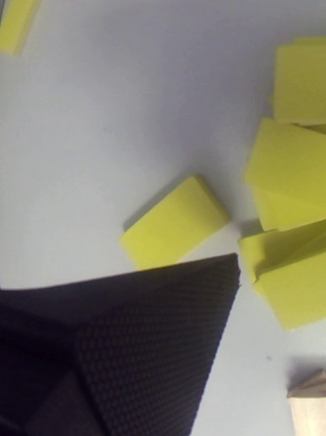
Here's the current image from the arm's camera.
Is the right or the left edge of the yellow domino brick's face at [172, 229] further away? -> The left edge.
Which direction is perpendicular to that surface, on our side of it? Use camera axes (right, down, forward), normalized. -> x=-0.45, y=0.15, z=-0.88
